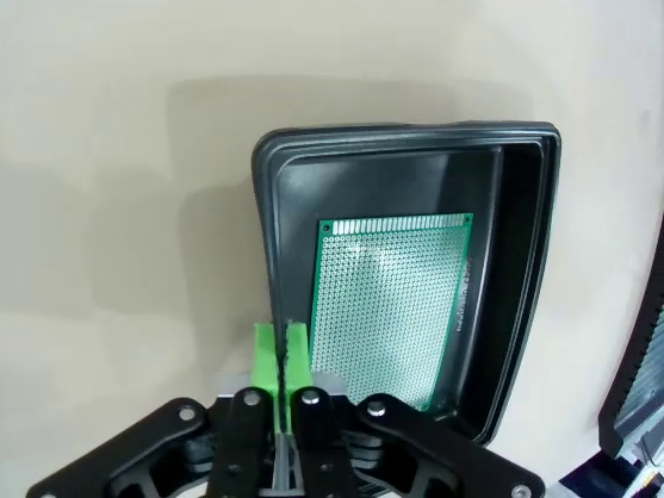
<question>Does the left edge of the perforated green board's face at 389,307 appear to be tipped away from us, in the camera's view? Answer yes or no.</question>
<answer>No</answer>
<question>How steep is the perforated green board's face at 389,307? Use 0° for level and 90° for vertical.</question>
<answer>1 deg</answer>
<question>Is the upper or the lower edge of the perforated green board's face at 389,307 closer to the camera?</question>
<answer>Upper</answer>
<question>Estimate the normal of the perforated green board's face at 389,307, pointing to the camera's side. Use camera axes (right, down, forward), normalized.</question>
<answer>x=0.38, y=0.37, z=-0.85</answer>
